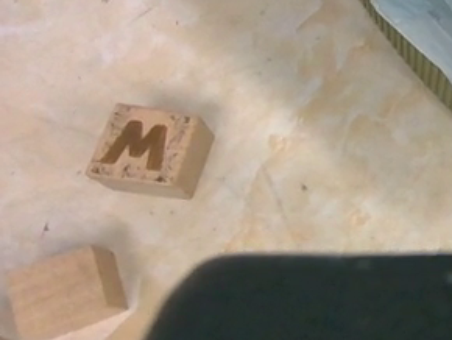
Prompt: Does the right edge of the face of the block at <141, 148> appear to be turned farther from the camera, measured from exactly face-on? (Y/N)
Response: N

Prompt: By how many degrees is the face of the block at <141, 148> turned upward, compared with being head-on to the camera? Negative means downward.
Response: 15

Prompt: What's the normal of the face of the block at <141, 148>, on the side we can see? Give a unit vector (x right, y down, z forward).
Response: (-0.18, -0.22, -0.96)

